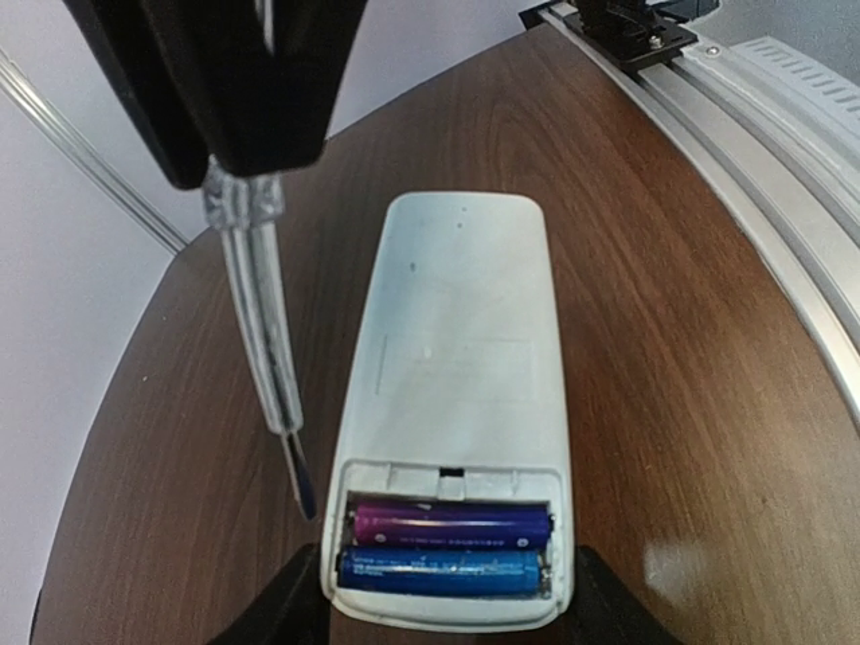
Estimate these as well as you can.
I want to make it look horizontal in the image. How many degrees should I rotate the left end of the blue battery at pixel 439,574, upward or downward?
turn it 2° downward

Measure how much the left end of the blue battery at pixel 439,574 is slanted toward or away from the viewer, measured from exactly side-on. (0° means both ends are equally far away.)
2° away from the viewer

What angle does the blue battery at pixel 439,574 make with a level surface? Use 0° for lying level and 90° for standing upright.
29°

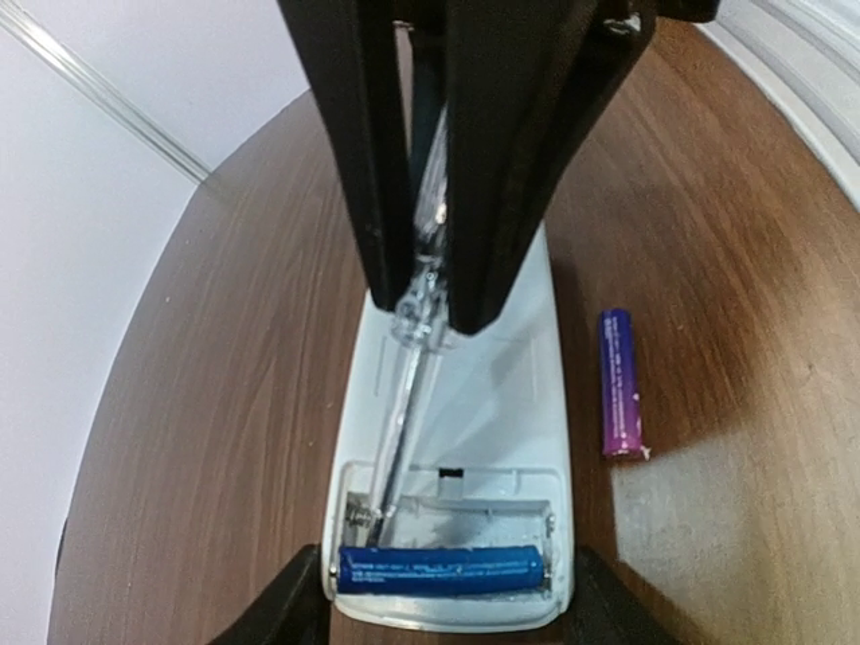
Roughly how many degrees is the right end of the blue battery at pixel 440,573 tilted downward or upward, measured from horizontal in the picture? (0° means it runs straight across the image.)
1° upward

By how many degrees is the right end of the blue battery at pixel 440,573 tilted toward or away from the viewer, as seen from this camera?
8° away from the viewer

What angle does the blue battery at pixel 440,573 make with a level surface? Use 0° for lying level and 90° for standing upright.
41°

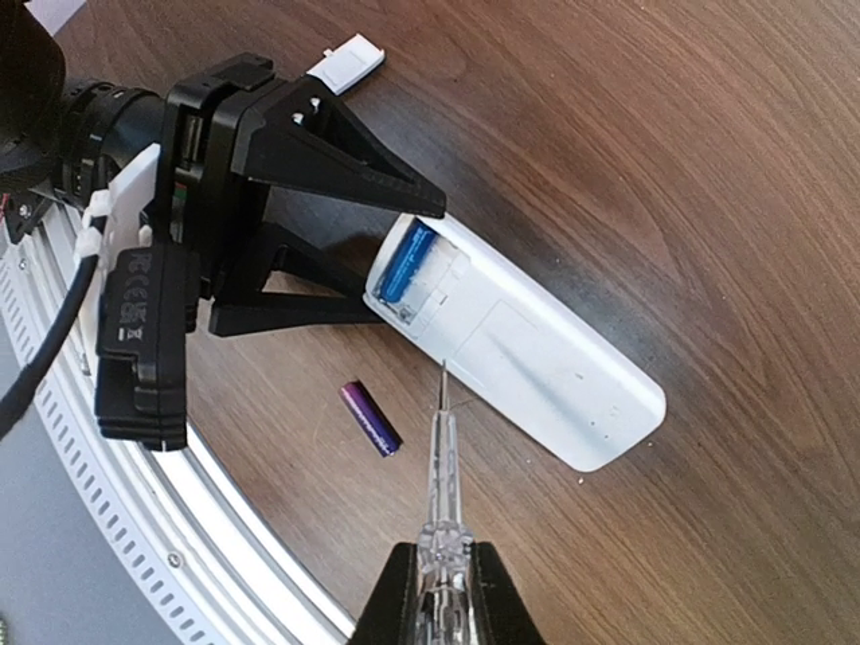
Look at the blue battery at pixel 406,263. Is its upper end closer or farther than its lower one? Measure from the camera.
closer

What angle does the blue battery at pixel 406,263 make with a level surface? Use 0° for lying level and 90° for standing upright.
38°

